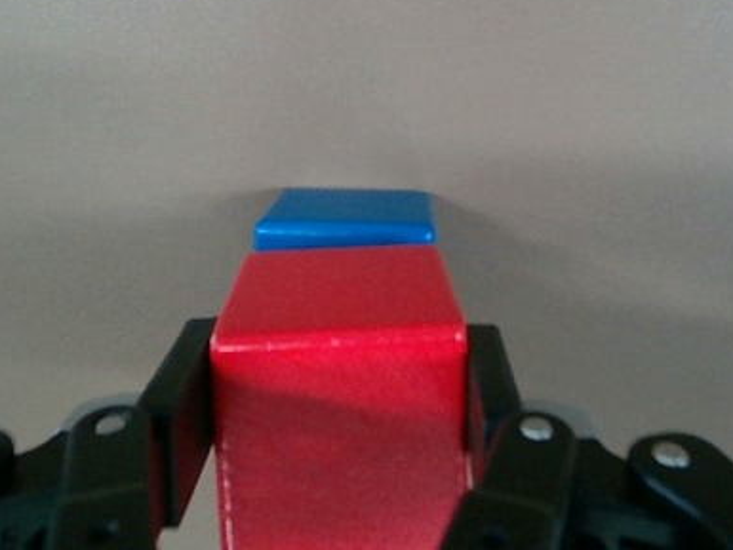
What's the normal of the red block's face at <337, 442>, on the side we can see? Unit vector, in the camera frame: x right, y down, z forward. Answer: x=0.02, y=0.34, z=-0.94
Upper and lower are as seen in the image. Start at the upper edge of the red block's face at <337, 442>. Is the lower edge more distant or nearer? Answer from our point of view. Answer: more distant
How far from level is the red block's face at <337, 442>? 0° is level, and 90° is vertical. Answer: 5 degrees
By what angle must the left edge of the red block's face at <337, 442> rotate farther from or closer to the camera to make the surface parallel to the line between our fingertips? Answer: turn it farther from the camera by 3 degrees
